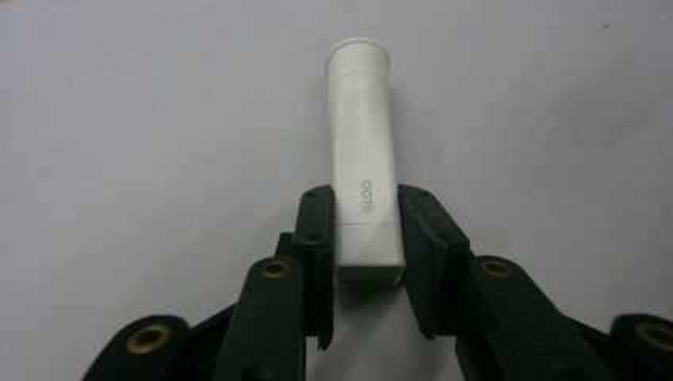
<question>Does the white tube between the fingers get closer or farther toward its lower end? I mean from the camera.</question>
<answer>closer</answer>
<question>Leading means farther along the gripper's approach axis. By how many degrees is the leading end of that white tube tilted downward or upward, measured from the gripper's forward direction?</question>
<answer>43° up</answer>
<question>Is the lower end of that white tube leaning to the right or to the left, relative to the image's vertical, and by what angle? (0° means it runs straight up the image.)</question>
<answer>4° right</answer>
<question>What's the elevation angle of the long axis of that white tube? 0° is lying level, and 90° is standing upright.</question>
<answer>3°</answer>
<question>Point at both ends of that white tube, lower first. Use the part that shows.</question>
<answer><372, 285> and <355, 38></answer>
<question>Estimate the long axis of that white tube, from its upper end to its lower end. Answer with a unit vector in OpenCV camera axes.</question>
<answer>[0.02, 0.87, -0.50]</answer>
